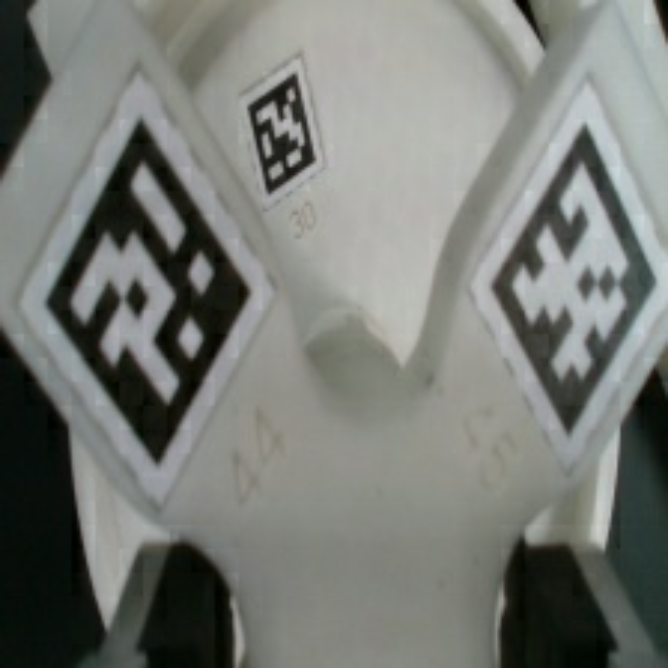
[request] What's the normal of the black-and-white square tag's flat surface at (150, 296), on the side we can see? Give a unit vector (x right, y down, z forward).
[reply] x=0.11, y=0.17, z=-0.98
